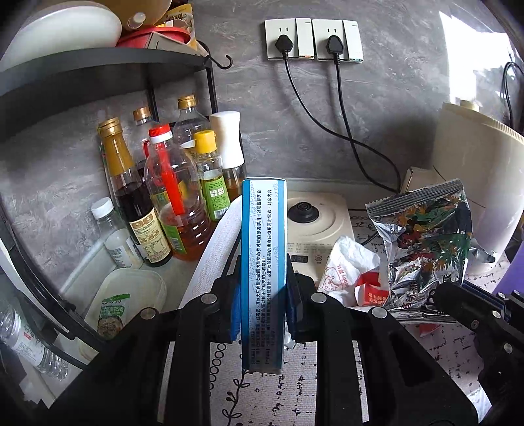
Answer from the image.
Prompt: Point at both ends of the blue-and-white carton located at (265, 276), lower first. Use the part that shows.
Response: (263, 374) and (266, 177)

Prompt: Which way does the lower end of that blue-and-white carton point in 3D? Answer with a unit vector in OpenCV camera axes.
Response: [-0.01, 0.98, -0.18]

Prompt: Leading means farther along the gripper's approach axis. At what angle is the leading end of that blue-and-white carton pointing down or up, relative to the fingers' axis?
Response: 63° up.

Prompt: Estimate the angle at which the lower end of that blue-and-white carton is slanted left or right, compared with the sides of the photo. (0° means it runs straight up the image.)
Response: 1° left.

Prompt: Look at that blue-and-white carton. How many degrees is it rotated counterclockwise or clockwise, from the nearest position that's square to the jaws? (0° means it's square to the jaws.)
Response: 1° clockwise.

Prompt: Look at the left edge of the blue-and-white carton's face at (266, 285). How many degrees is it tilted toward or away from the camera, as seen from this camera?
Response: 3° toward.

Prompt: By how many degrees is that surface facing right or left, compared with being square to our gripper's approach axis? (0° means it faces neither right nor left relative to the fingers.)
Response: 1° right.

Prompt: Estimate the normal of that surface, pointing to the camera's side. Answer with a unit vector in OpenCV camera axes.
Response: [0.03, -0.18, -0.98]

